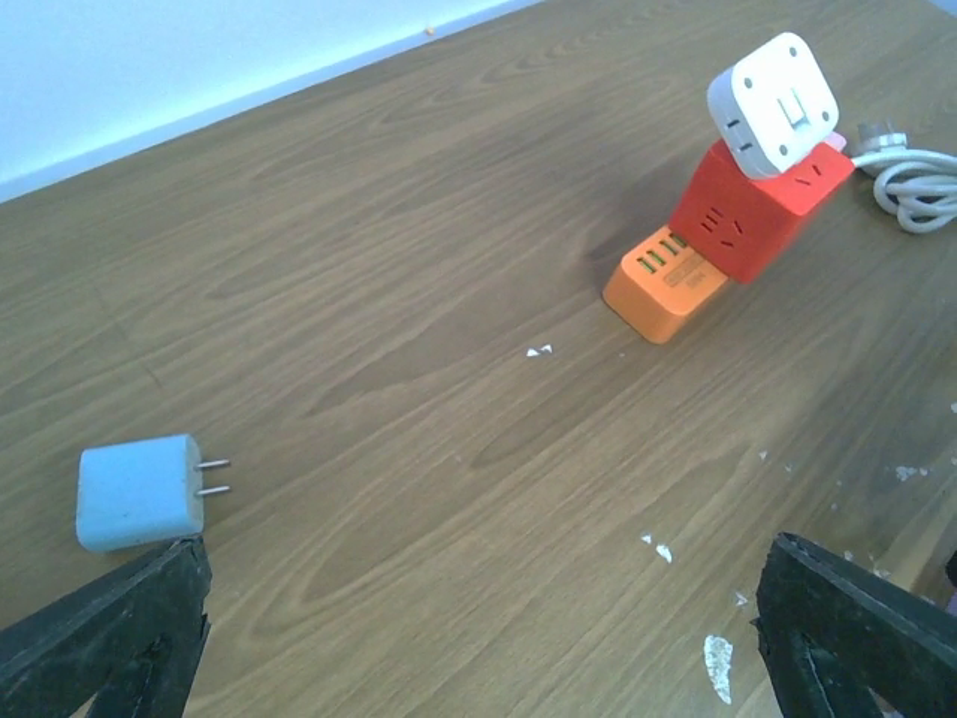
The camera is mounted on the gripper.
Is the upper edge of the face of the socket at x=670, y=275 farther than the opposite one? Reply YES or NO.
YES
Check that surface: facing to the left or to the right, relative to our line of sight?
right
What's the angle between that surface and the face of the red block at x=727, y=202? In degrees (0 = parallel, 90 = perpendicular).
89 deg
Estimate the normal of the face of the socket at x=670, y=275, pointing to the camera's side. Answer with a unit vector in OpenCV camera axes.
(0.13, -0.49, -0.86)
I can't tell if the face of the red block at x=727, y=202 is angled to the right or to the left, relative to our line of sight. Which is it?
left
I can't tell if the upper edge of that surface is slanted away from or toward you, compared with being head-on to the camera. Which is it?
toward
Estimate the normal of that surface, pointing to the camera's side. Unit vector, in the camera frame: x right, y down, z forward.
(-0.73, 0.56, -0.40)
